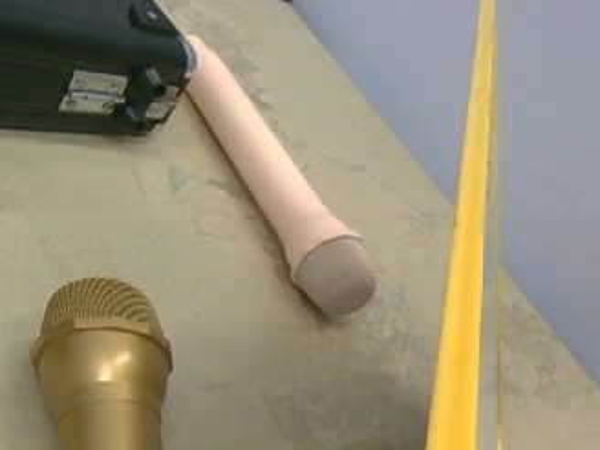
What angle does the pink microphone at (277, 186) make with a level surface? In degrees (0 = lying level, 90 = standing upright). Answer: 4°
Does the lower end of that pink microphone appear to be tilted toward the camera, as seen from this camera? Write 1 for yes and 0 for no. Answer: 1
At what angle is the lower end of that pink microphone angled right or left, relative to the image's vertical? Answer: right by 33°
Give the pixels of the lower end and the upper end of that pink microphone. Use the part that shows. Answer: (358, 309) and (181, 40)
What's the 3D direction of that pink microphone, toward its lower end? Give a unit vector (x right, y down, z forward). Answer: (0.42, 0.66, -0.63)
